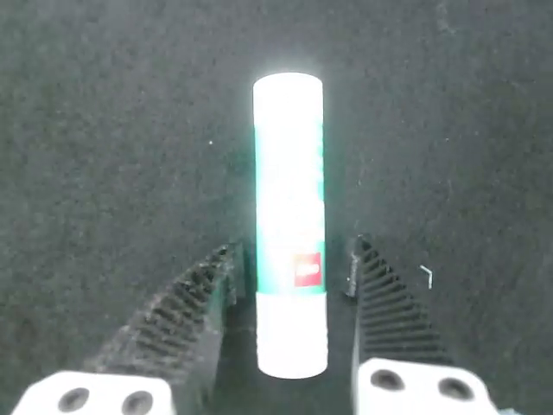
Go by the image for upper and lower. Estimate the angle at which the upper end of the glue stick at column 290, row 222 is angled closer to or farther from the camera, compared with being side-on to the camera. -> 0°
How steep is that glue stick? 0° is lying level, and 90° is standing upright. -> 1°
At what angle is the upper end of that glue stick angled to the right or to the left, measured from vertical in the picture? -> 0°
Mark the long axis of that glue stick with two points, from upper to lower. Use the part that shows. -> column 291, row 72 and column 290, row 378
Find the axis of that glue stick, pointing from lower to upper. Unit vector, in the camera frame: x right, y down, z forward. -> x=0.01, y=-1.00, z=0.04
